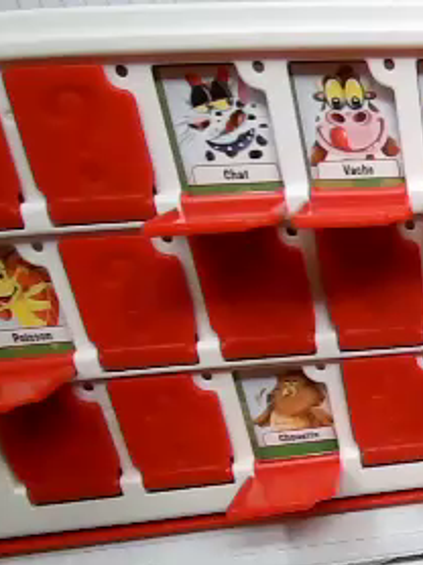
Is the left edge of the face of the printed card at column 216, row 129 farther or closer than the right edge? farther
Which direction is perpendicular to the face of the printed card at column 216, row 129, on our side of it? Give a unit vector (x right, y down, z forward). (-0.27, 0.27, -0.92)
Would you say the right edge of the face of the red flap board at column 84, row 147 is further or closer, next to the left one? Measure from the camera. closer
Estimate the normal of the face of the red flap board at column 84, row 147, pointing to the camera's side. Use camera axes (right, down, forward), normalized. (-0.22, 0.26, -0.94)
